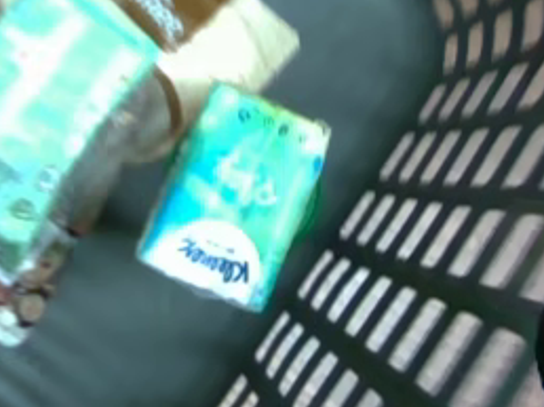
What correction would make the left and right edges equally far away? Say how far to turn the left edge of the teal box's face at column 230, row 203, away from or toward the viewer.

turn it away from the viewer by 5 degrees

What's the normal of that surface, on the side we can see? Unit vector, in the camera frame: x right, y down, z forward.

[0.14, 0.02, -0.99]

